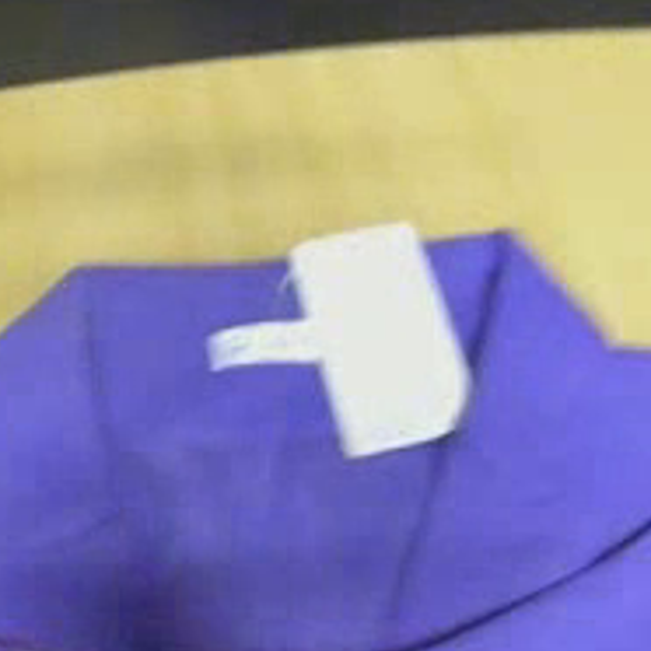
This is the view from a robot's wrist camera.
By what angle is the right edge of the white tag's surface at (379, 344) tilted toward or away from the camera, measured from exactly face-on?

away by 4 degrees

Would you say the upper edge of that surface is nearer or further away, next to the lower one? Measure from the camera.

further away

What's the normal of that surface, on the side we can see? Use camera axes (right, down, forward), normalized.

[0.02, -0.45, -0.89]

